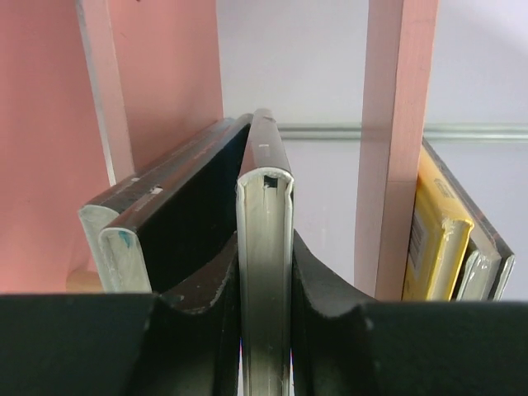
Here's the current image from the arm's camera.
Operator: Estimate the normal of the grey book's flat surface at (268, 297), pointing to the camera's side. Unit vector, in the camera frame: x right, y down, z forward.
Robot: x=0.01, y=0.23, z=-0.97
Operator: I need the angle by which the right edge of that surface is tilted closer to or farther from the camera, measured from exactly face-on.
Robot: 1° farther
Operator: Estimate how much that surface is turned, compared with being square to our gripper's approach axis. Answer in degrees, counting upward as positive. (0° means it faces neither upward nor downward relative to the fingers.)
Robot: 37
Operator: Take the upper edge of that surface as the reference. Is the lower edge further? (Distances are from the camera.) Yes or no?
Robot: yes
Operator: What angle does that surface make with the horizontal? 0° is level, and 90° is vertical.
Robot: 77°
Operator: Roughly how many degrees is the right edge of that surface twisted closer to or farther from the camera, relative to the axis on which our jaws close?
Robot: 1° farther
